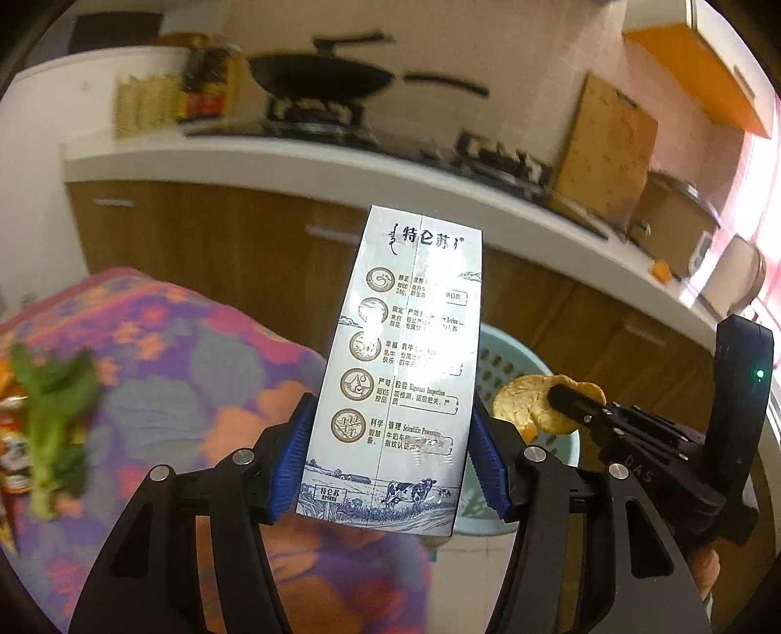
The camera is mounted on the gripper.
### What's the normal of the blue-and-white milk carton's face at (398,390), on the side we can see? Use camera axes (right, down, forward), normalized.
[0.08, -0.39, -0.92]

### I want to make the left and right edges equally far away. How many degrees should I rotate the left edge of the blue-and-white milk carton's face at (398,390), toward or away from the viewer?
turn it away from the viewer by 6°

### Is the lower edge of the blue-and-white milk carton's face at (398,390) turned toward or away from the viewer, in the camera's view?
toward

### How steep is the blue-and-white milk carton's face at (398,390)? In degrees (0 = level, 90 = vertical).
28°

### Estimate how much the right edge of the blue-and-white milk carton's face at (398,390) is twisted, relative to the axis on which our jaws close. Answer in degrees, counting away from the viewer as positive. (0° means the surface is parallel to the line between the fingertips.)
4

